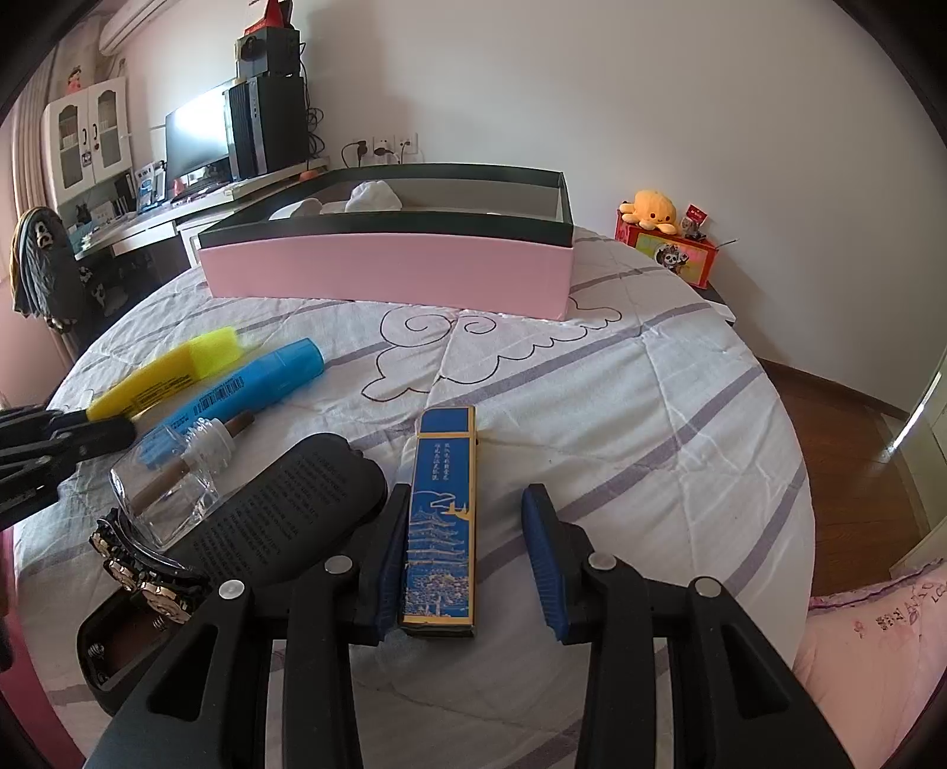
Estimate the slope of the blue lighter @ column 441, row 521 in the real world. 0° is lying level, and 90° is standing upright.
0°
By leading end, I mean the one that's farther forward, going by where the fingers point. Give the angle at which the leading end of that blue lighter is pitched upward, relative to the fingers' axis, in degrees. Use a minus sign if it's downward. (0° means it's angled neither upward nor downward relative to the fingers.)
29
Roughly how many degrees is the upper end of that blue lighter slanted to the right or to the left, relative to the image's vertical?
right by 3°
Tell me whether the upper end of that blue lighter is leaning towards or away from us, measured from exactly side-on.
away
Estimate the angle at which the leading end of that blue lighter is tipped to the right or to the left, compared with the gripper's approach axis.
0°
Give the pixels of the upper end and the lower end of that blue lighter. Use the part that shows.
column 447, row 406 and column 436, row 635
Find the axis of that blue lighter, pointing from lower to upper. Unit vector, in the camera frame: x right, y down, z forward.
[-0.01, -0.65, 0.76]
